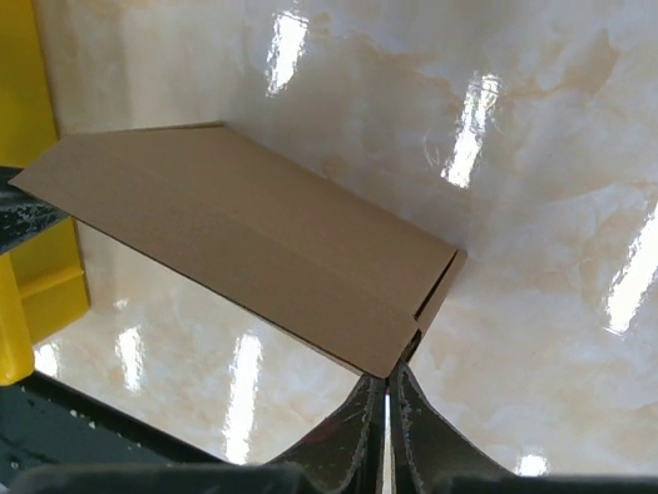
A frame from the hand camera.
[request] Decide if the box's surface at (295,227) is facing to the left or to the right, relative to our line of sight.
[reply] right
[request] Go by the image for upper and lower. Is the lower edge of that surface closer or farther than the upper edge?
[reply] closer
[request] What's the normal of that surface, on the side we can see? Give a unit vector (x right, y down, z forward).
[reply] (0.33, -0.85, -0.41)
